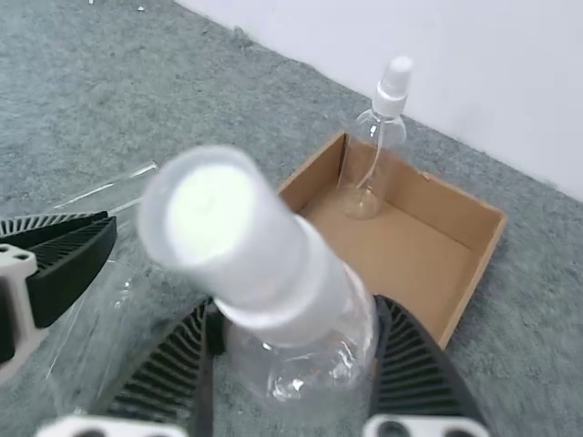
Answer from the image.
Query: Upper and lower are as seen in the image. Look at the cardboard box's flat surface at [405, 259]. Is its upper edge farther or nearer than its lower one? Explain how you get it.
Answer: Normal (right, down, forward): x=0.09, y=-0.62, z=-0.78
Result: farther
